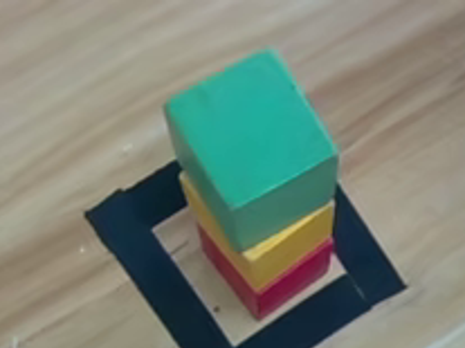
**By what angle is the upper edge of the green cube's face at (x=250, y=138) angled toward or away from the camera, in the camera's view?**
away from the camera by 25 degrees

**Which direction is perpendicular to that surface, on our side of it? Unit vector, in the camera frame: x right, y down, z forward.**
[-0.03, -0.39, -0.92]

